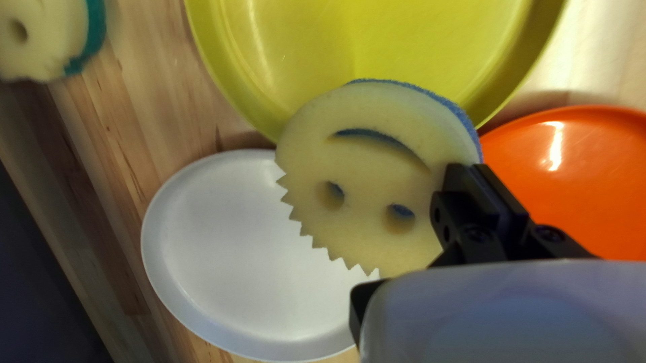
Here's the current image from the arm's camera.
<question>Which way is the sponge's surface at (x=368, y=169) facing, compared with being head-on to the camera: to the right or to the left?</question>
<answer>To the left.</answer>
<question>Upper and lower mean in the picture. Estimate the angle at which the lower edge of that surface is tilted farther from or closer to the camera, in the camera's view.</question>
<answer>26 degrees farther from the camera.</answer>
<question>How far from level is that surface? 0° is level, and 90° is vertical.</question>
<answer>14 degrees.</answer>
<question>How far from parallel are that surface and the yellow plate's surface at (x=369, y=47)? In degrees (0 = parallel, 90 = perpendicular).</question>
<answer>15 degrees.</answer>
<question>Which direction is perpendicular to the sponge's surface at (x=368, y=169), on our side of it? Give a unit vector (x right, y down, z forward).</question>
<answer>x=-0.33, y=0.45, z=-0.83</answer>
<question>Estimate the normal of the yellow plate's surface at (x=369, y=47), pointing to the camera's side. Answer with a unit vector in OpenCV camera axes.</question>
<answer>x=-0.09, y=0.42, z=-0.90</answer>
